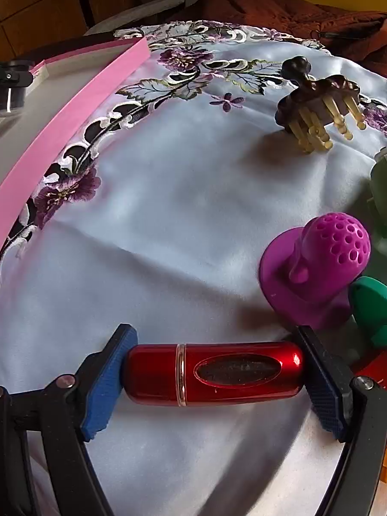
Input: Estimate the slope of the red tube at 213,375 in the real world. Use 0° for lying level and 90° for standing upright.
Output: 1 degree.
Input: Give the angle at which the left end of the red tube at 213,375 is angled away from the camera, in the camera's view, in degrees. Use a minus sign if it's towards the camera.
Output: 1
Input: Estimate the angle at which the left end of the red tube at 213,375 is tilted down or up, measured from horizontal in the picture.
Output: 4 degrees down.
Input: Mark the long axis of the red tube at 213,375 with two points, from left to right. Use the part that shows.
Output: 122,376 and 303,365
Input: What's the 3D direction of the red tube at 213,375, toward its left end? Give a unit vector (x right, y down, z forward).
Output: [-1.00, 0.06, 0.05]
